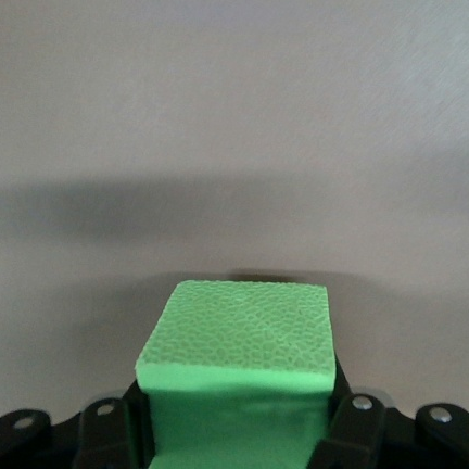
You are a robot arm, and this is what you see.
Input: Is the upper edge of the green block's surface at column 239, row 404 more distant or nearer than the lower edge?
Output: nearer
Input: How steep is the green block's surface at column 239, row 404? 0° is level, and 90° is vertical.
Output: 5°
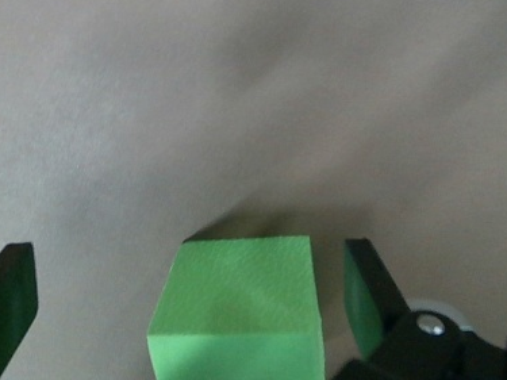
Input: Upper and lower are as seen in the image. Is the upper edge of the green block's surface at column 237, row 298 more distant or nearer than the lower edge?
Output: more distant
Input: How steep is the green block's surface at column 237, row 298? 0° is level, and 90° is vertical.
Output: 89°
